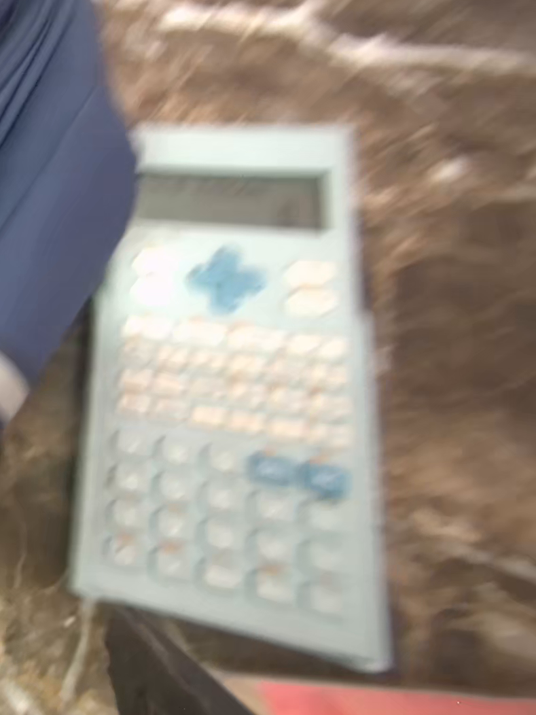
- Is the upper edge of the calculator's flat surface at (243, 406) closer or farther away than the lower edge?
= Farther away
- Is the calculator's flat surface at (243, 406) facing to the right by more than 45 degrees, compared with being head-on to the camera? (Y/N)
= N
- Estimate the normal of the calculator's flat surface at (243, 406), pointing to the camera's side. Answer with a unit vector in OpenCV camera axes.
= (0.44, -0.28, -0.86)
